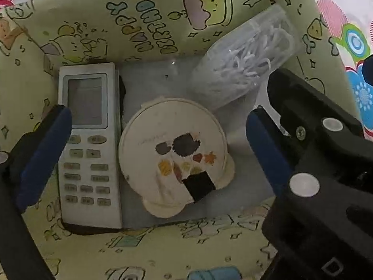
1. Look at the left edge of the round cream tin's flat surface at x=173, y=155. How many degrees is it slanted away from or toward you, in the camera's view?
15° toward
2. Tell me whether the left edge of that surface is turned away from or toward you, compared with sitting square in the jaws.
toward
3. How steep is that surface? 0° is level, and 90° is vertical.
13°
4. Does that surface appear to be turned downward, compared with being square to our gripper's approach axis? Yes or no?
no
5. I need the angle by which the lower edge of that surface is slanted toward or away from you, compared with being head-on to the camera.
0°
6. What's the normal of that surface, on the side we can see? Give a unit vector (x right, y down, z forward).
[0.32, -0.06, -0.95]
